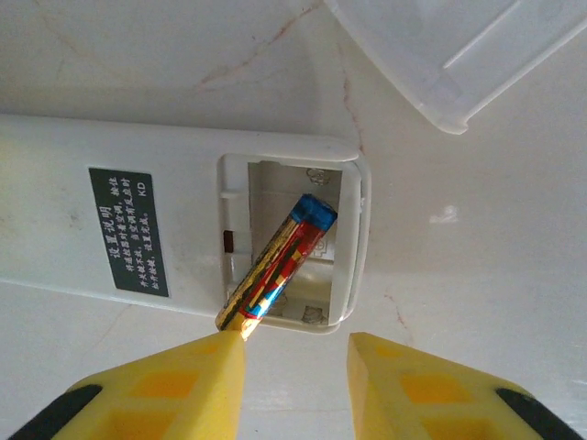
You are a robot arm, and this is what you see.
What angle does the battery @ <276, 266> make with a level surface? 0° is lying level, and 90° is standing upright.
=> 20°.
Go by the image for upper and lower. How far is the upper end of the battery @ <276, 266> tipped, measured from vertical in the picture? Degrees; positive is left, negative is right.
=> -35
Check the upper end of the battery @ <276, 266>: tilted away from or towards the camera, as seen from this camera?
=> Towards.
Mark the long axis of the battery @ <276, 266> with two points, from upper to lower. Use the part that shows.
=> <322, 201> and <227, 335>
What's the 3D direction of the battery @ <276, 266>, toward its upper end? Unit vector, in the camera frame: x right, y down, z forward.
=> x=0.56, y=-0.81, z=-0.15
